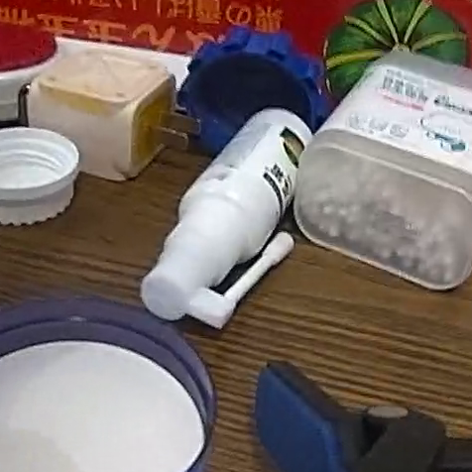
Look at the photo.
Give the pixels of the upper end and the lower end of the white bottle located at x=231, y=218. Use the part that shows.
x=285, y=109 and x=175, y=327
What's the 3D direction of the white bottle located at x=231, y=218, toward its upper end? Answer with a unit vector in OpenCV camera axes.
x=0.34, y=-0.69, z=0.64
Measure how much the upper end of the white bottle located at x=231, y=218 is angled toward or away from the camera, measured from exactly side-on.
42 degrees away from the camera
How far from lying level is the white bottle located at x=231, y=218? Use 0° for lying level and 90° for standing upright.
12 degrees
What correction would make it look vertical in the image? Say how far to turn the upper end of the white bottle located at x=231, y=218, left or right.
Turn it 27 degrees left
